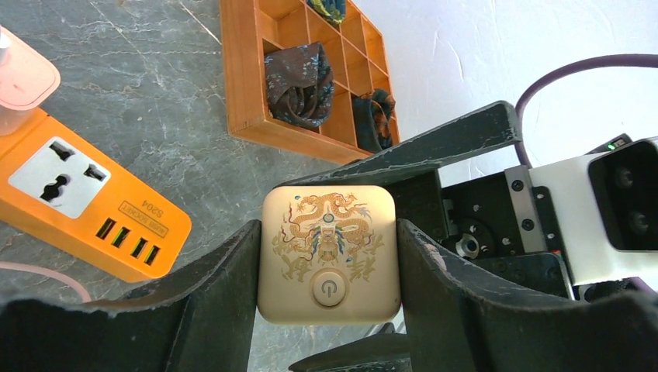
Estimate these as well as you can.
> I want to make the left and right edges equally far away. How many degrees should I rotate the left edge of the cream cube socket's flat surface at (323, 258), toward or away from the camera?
Turn it toward the camera by 3°.
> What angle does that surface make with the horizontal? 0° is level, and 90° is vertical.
58°.
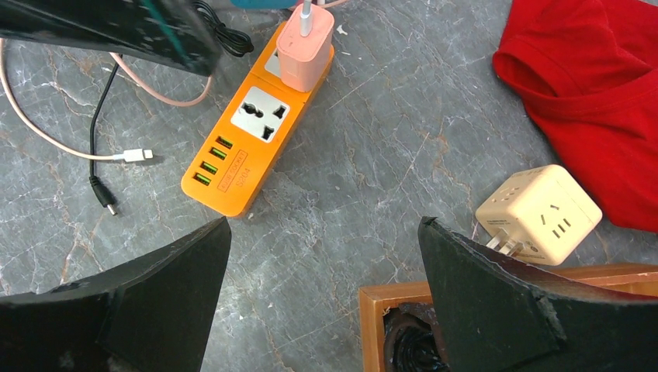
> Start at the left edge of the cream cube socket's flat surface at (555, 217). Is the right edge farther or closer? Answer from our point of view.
Farther.
